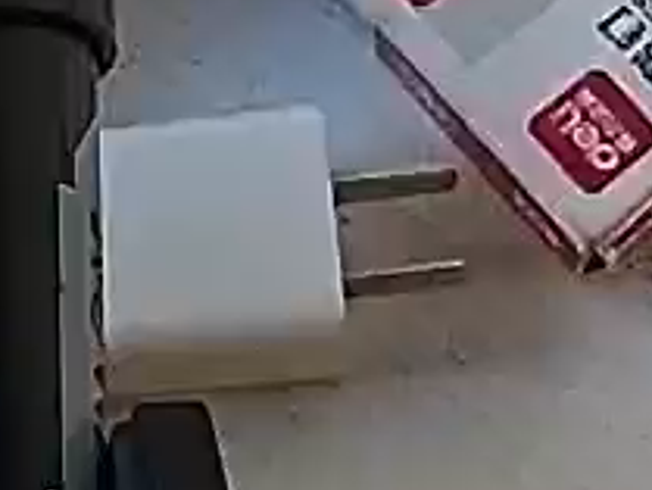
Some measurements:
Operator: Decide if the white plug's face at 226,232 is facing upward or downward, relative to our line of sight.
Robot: up
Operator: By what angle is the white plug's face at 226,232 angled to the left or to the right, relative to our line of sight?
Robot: left by 6°
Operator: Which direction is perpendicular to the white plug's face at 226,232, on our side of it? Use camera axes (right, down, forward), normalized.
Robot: [-0.06, -0.35, -0.94]
